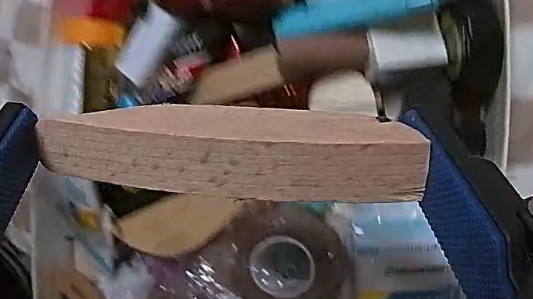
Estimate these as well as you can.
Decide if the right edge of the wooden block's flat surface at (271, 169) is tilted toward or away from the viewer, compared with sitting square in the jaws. Toward
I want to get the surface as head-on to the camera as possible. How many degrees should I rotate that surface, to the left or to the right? Turn it 2° right
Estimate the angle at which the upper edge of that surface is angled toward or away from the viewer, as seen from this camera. 27° toward
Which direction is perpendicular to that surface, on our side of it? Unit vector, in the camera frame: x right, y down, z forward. (-0.05, 0.42, -0.91)
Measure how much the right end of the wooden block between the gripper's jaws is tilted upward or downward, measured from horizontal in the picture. 3° down
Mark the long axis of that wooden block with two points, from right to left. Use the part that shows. (428, 154) and (36, 135)
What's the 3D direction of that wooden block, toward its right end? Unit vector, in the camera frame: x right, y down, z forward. (1.00, 0.04, -0.03)
